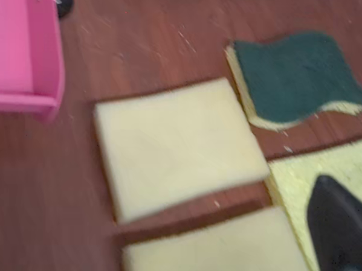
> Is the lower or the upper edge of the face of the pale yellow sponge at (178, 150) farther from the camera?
the upper edge
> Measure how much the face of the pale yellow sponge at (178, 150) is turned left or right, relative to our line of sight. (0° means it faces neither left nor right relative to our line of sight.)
right by 21°
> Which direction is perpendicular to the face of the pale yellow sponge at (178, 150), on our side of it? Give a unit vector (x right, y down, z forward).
x=0.35, y=-0.31, z=-0.88
